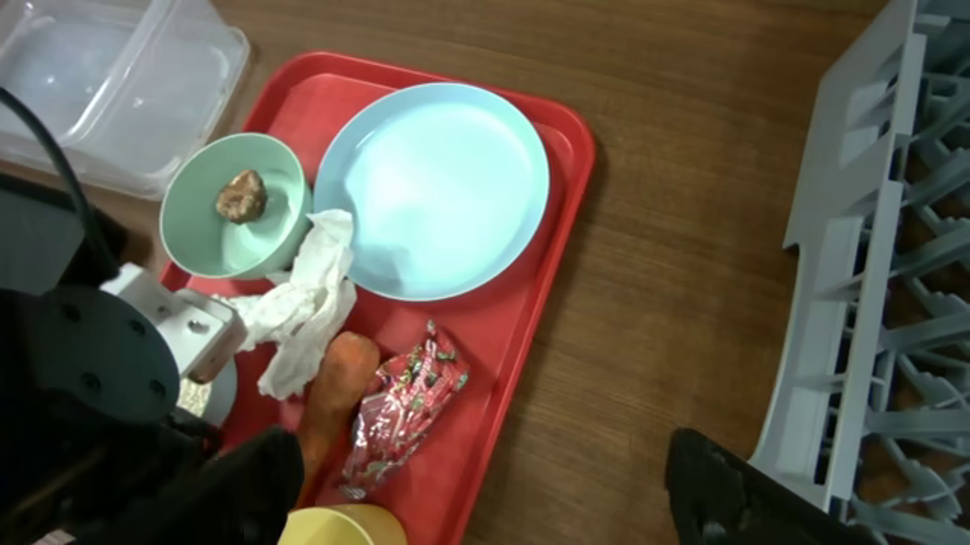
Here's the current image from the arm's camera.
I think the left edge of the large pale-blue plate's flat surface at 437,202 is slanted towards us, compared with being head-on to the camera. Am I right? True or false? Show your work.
Normal (right, down, forward): [-0.15, -0.28, -0.95]
Result: False.
